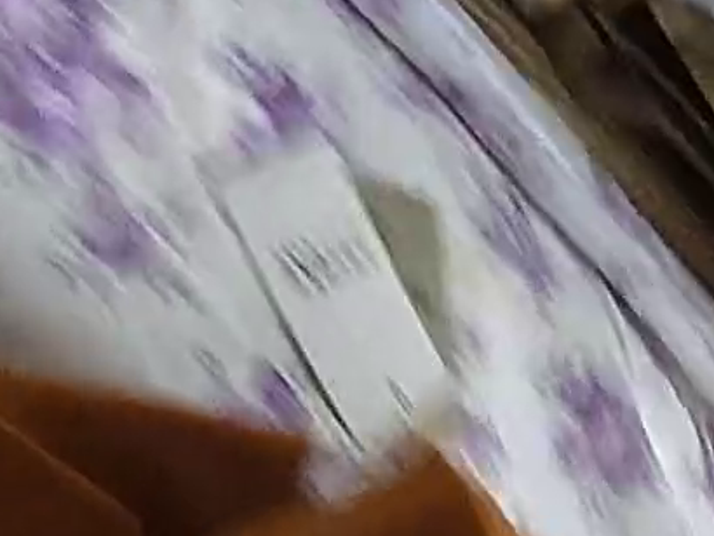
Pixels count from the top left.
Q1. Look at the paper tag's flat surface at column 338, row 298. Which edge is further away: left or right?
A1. right

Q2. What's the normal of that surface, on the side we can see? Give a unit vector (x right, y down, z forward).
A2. (0.65, -0.35, -0.68)

